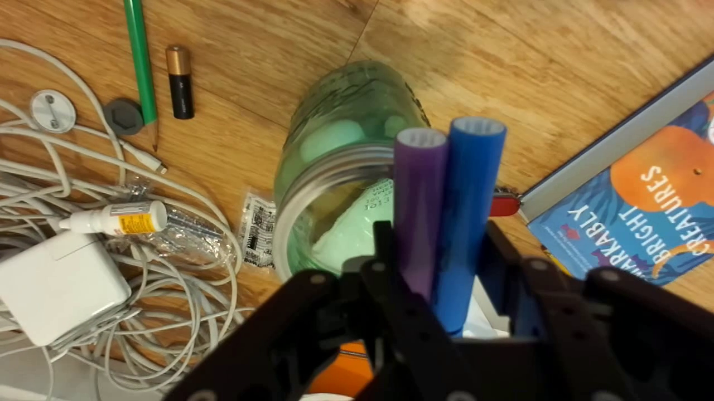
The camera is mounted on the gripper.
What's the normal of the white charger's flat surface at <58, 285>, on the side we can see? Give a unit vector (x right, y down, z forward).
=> x=0.28, y=-0.05, z=-0.96
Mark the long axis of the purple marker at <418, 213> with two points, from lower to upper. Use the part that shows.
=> <416, 300> and <420, 128>
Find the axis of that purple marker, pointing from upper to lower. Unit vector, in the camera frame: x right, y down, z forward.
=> x=0.06, y=0.86, z=0.51
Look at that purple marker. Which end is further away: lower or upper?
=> lower
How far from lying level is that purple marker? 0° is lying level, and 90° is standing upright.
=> 2 degrees
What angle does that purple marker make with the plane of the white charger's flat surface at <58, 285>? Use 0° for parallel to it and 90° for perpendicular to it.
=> 31 degrees
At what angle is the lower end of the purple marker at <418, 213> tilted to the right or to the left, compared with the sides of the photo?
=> left by 2 degrees
